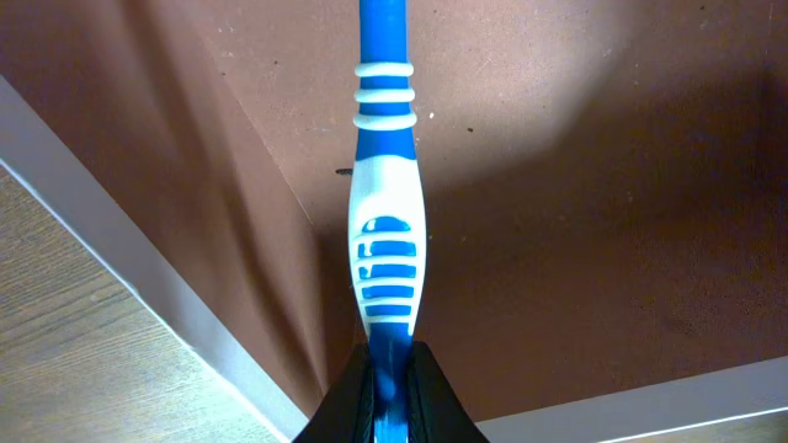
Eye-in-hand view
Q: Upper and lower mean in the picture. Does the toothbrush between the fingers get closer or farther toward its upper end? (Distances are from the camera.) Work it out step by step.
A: Ends: upper (381, 0); lower (392, 442)
Axis, lower to upper (right, down, forward): (-0.02, -0.98, -0.19)
Result: Closer
